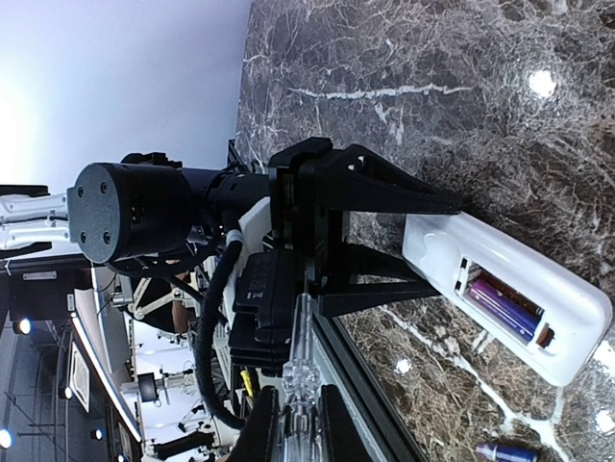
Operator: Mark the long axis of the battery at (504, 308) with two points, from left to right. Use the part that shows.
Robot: (471, 285) and (536, 332)
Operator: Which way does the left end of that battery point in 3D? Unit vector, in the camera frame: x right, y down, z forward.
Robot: x=-0.36, y=-0.37, z=0.86
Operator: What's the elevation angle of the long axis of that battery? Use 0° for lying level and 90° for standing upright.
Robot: 4 degrees
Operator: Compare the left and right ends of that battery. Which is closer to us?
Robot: right
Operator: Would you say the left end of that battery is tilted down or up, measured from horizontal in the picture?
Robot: up
